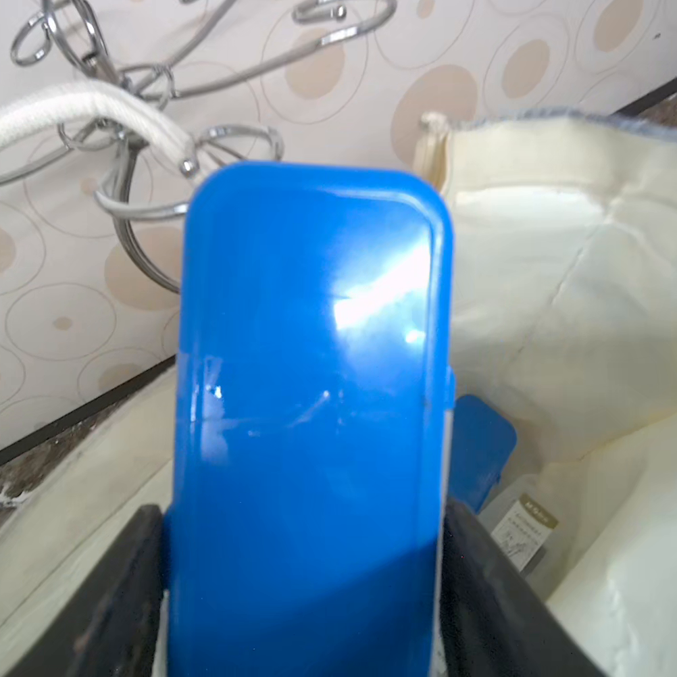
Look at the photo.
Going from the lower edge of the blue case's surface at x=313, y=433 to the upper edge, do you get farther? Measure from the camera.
No.
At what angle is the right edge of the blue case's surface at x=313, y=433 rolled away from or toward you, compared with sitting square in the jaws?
Toward me by 3°.
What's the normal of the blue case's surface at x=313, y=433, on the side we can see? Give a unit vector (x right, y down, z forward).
(0.04, 0.10, -0.99)
